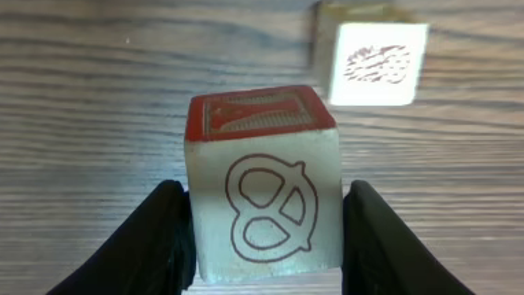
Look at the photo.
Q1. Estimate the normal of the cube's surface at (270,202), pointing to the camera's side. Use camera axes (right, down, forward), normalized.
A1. [0.05, 0.35, -0.94]

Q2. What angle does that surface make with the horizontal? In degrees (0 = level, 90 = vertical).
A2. 13 degrees

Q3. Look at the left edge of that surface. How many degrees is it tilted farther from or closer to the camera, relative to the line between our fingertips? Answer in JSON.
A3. {"direction": "closer", "degrees": 2}

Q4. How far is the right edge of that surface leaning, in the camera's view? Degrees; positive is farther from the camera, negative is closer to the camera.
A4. 4

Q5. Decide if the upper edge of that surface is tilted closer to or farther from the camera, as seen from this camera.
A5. Closer

